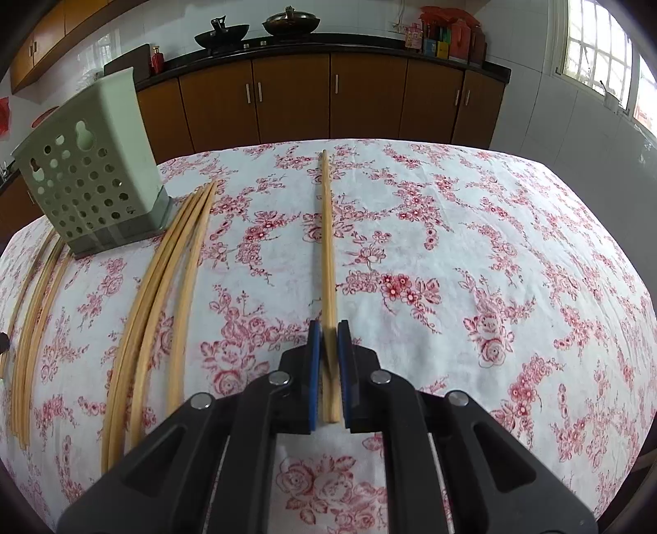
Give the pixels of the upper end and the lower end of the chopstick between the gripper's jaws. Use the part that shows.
(325, 150) and (331, 422)

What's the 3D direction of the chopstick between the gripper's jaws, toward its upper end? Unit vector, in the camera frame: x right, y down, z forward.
[-0.02, -0.76, 0.65]

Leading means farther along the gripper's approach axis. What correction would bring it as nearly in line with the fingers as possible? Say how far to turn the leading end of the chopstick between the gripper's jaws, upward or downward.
turn it down by 35°

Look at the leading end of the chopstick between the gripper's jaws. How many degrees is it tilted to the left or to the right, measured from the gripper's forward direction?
left by 1°

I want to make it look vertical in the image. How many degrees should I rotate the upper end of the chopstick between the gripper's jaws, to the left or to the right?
turn it right by 1°

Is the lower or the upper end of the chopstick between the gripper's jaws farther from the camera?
upper

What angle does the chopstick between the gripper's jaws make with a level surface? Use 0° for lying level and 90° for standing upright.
0°

